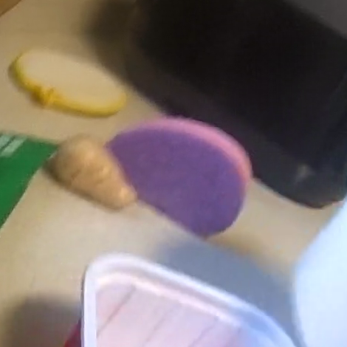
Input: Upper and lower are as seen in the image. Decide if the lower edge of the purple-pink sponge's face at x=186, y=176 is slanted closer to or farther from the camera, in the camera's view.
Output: Farther
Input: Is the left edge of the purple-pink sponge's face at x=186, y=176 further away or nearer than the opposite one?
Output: Further away
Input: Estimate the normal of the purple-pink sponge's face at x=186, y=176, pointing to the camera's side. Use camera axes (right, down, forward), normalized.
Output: (-0.26, 0.25, -0.93)
